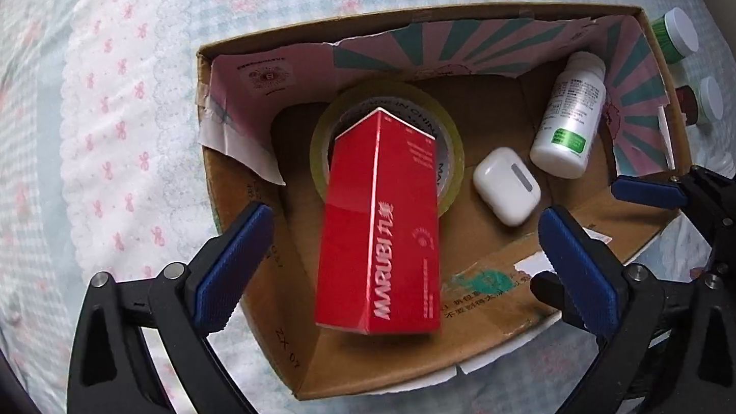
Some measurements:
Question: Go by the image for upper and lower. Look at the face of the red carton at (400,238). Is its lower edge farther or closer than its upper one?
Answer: Closer.

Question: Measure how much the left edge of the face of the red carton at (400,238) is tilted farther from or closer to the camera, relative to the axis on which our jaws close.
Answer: 42° closer.

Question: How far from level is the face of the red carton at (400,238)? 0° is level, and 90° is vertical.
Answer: 35°.

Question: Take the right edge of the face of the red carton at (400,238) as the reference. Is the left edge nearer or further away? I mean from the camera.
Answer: Nearer.

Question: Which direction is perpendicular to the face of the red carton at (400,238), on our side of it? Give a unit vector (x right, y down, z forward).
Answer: (0.58, -0.17, -0.79)

